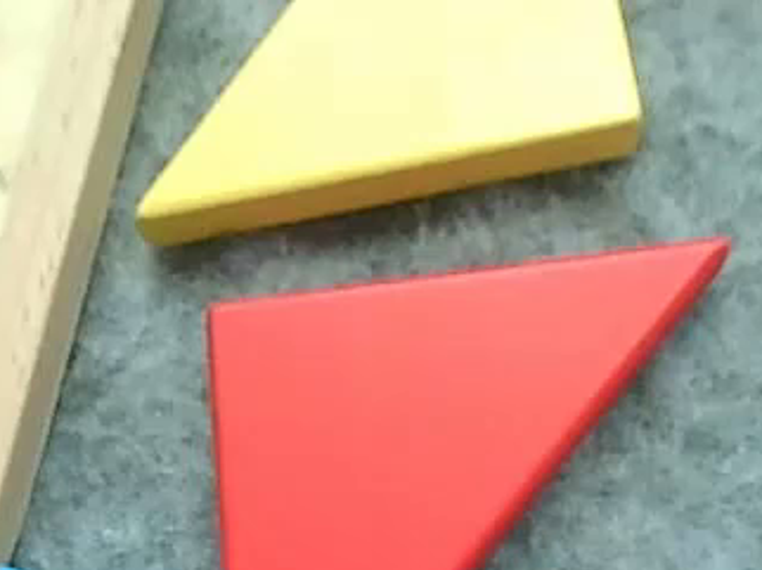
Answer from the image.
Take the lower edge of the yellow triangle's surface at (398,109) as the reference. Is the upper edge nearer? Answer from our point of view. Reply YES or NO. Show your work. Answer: Normal (right, down, forward): (-0.13, -0.42, -0.90)
Result: NO
